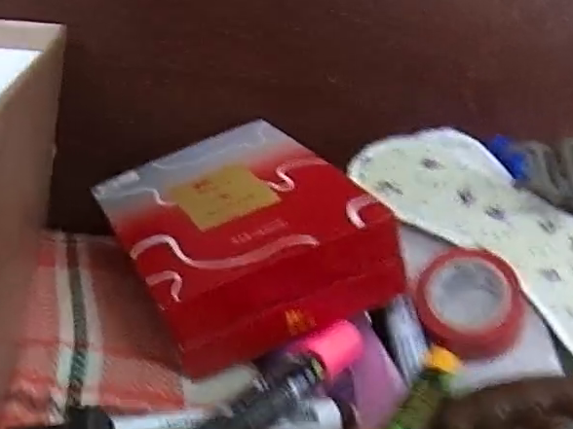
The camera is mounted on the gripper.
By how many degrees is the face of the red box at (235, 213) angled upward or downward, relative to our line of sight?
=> Up by 61 degrees
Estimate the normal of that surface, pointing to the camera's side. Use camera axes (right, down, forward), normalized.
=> x=-0.23, y=-0.84, z=-0.49
